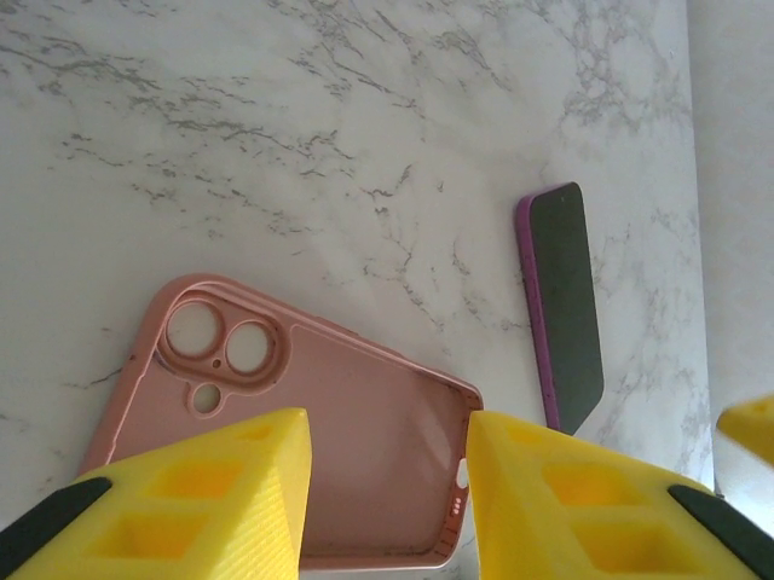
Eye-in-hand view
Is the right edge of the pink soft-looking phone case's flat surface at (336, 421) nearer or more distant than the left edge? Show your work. Normal (right, down, forward): x=0.71, y=-0.02, z=-0.70
Result: more distant
